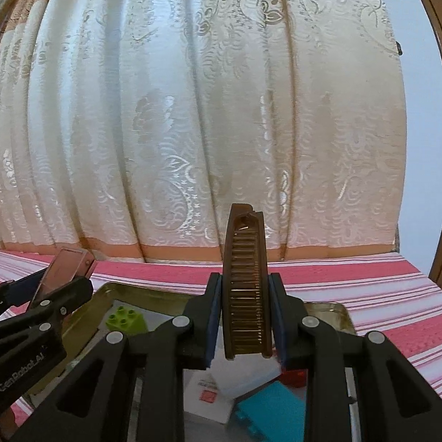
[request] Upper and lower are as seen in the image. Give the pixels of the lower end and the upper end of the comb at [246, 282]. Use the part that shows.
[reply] [245, 359] and [246, 203]
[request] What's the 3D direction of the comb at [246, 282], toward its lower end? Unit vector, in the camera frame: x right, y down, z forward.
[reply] (-0.07, 0.77, -0.64)
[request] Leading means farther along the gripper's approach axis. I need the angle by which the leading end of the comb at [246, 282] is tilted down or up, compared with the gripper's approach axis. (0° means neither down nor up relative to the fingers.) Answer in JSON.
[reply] {"direction": "up", "degrees": 35}
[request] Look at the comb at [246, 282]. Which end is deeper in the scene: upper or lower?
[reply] upper
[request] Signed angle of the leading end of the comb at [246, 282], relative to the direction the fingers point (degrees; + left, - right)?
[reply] -1
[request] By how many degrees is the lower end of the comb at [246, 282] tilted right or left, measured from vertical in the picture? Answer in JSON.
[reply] {"direction": "none", "degrees": 0}
